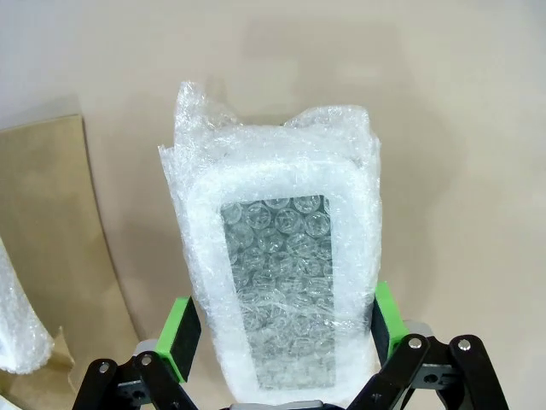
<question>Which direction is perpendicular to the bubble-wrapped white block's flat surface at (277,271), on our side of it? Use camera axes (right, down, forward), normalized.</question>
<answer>(-0.07, 0.34, -0.94)</answer>
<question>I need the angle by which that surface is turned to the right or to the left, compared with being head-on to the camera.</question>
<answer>To the left by 4°.</answer>
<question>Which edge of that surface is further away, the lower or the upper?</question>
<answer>The lower edge.</answer>
